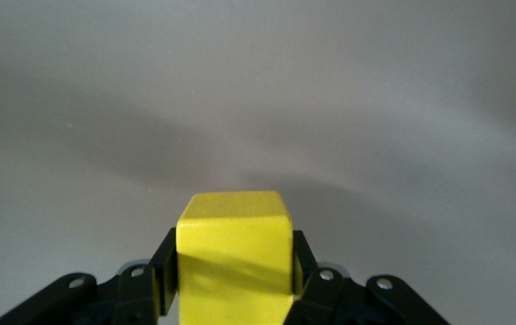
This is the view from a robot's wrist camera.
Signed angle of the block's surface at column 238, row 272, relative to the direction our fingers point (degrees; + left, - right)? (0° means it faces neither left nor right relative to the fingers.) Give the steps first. Normal (right, down, forward): x=0.03, y=0.11, z=-0.99
Fingers: x=0.00, y=-0.21, z=0.98
Result: -1
